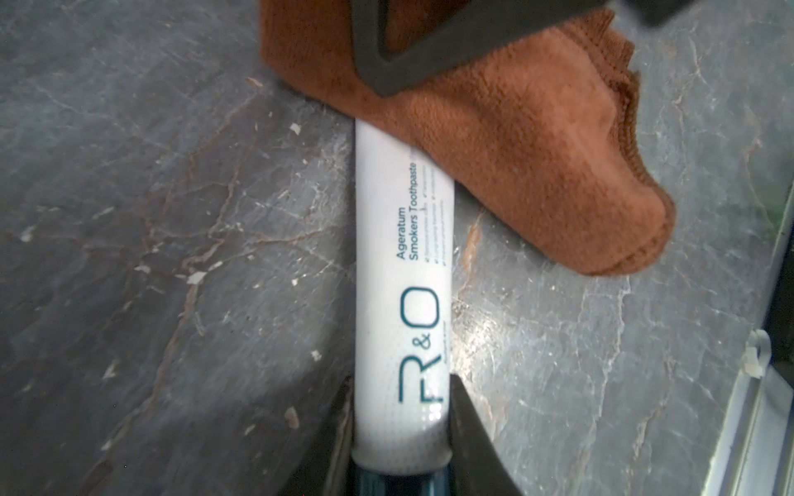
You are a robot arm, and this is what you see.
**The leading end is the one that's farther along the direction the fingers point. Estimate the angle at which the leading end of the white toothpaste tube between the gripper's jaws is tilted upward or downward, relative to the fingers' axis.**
Upward by 39°.

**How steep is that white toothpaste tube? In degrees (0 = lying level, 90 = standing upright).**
10°.

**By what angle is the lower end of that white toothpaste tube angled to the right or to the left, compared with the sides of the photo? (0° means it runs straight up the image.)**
0°.

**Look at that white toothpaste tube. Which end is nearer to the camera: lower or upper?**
The lower end.

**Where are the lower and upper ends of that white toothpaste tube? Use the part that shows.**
401,475 and 404,120

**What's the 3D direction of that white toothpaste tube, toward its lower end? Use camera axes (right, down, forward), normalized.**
x=-0.02, y=0.92, z=-0.39

